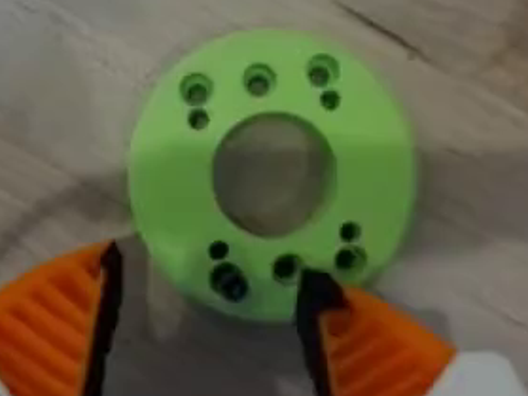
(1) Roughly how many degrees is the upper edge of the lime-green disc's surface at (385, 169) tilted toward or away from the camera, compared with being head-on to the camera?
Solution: 3 deg away
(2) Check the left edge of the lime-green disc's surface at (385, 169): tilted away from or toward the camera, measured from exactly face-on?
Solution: Toward
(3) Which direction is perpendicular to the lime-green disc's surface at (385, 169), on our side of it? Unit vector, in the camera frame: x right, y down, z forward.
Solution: [0.09, -0.02, -1.00]
